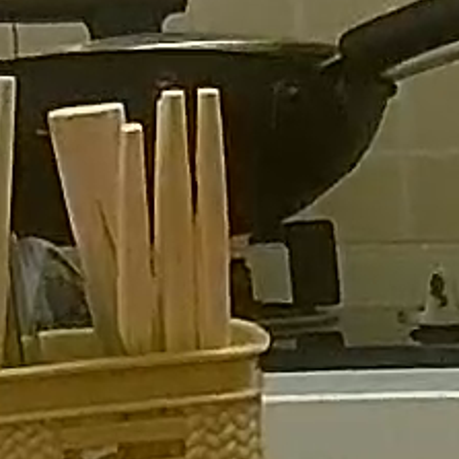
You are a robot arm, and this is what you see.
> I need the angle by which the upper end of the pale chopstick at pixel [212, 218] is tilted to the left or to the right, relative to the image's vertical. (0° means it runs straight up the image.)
left by 2 deg
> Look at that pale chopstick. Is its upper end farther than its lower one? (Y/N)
N
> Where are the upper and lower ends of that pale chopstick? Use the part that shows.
[208, 87] and [215, 350]
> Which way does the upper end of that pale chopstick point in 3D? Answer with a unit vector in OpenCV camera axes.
[-0.01, -0.93, -0.36]
